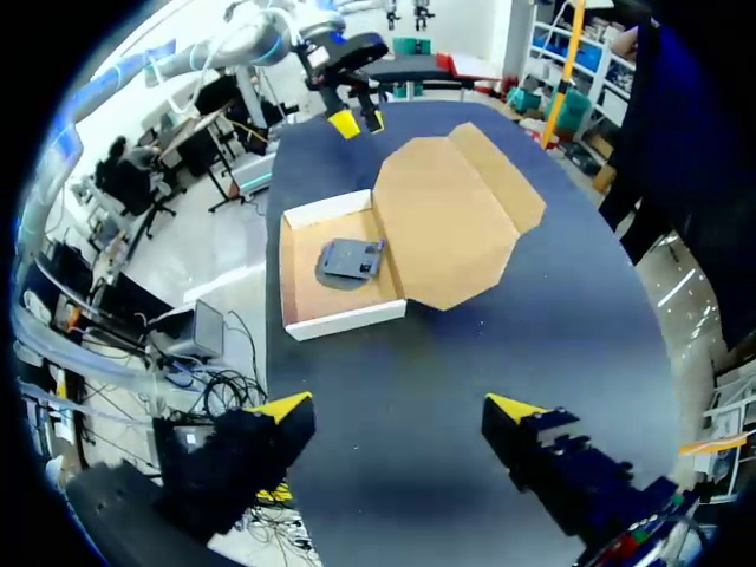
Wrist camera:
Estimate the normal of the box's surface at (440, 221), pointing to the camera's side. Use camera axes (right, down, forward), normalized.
[-0.65, -0.25, -0.72]
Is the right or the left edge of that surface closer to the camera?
right
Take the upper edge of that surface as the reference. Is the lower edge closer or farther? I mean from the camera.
closer
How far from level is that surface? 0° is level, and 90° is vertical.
36 degrees
